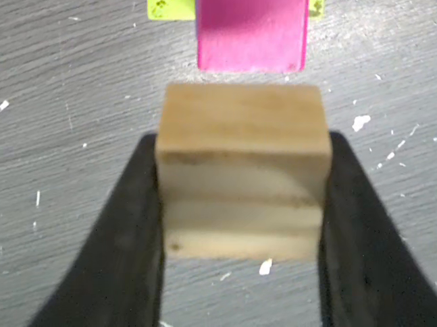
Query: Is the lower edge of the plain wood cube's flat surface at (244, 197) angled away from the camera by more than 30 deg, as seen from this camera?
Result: yes
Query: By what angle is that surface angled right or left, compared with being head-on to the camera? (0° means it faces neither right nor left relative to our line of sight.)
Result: left by 2 deg
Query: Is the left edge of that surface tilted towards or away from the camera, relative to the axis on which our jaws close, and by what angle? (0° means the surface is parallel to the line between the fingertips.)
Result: away by 3 deg
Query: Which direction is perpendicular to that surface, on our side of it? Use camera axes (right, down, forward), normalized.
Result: [-0.07, 0.72, -0.69]
